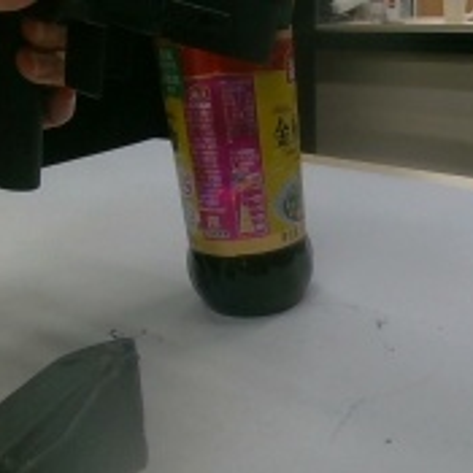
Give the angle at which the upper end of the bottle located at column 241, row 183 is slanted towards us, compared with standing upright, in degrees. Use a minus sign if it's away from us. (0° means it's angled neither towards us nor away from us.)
0
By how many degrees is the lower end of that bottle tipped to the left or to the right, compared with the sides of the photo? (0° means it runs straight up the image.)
6° to the right
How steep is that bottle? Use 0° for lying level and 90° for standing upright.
89°
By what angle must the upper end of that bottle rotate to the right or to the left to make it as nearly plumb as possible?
Turn it 1° to the left
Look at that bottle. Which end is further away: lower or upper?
The lower end
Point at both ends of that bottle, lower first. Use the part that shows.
column 256, row 316 and column 225, row 35
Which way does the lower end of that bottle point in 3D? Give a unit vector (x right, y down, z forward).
x=0.10, y=0.93, z=0.34
